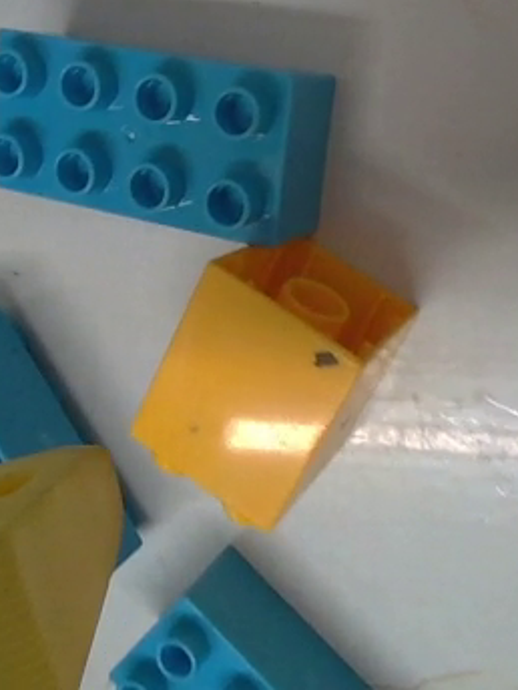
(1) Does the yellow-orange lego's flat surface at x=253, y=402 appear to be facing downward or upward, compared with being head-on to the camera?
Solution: Down.
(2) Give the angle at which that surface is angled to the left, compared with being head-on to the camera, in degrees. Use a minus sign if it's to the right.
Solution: 30
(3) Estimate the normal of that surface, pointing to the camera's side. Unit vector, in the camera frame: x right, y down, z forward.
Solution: [-0.46, 0.30, -0.84]
